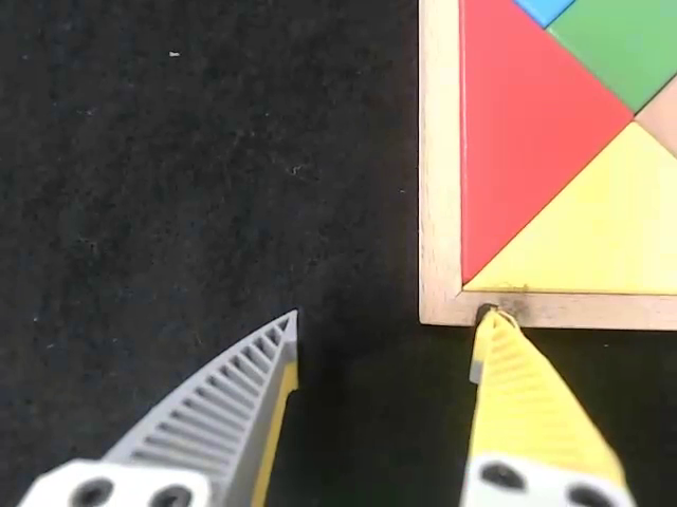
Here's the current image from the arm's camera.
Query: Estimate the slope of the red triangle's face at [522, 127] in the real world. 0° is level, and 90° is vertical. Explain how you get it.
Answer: Normal (right, down, forward): [0.03, -0.10, -0.99]
Up: [0.01, -0.10, -1.00]
Result: 1 degree
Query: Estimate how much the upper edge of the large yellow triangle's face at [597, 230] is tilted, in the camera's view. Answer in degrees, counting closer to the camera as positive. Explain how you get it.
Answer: Normal (right, down, forward): [0.01, -0.10, -0.99]
Result: -10
